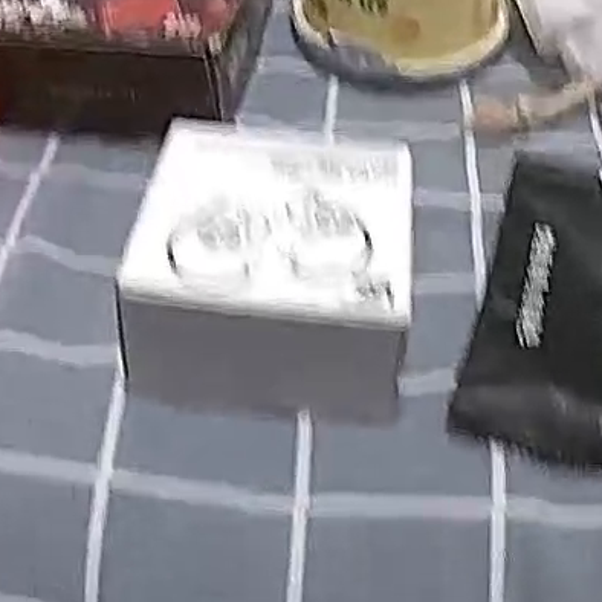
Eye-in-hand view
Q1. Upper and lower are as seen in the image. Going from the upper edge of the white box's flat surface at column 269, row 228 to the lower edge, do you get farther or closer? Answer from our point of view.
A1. closer

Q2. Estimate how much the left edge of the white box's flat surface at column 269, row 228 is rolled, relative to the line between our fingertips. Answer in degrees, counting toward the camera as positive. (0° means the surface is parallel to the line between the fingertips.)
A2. 5

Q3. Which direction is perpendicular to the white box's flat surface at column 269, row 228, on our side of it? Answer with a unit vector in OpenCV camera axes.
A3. [0.06, -0.70, -0.71]

